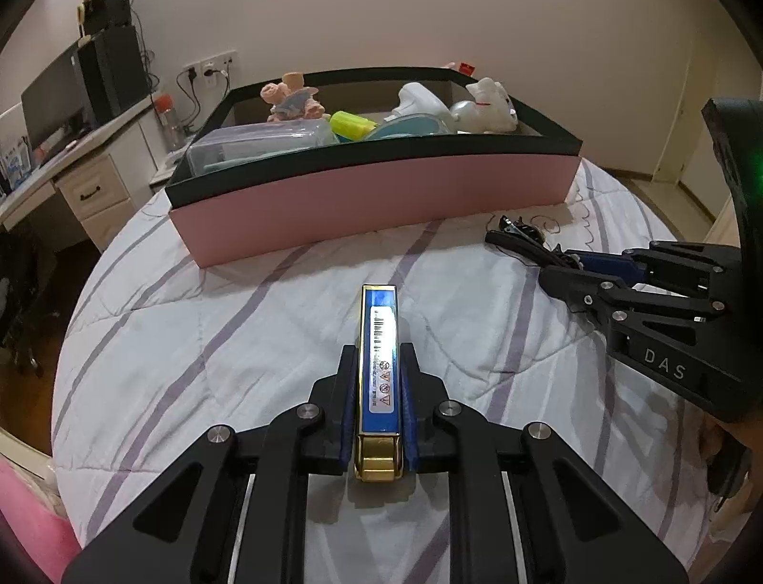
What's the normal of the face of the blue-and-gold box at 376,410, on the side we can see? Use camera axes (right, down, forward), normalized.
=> (-0.02, -0.51, -0.86)
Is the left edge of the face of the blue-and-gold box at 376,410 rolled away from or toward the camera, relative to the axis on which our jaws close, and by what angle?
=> 3° away from the camera
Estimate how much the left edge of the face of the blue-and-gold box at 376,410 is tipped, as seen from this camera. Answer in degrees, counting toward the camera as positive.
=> -2
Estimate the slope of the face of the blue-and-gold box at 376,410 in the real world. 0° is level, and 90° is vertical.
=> 7°
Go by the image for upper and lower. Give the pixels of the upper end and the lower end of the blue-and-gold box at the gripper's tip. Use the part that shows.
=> 377,284 and 380,481
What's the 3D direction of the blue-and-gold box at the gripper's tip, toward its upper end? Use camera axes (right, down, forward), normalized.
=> (-0.02, -0.85, 0.52)
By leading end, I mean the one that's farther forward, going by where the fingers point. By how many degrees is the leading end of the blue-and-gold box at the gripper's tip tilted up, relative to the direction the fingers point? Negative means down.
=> 40
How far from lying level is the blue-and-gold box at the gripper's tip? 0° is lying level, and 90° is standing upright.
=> 6°
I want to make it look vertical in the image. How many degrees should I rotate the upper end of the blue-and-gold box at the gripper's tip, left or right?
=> turn it 1° right
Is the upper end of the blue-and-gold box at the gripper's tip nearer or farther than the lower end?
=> farther
